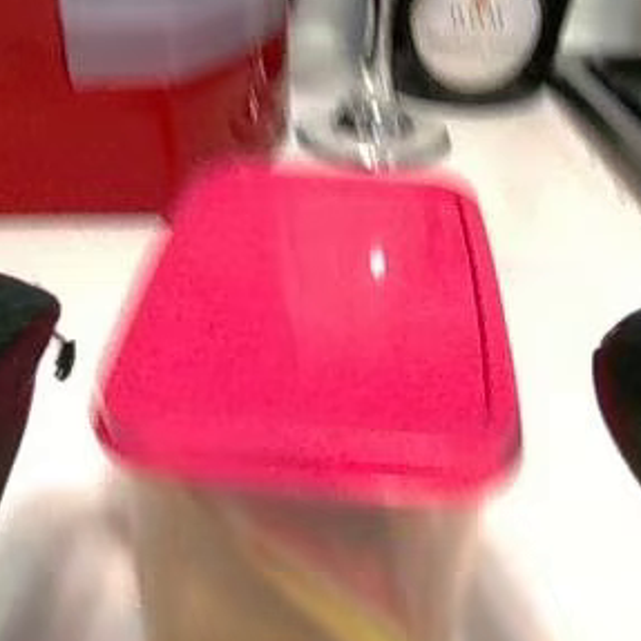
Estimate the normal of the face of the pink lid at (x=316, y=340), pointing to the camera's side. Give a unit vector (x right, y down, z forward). [0.02, -0.80, -0.60]
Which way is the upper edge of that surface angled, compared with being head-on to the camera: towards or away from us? Away
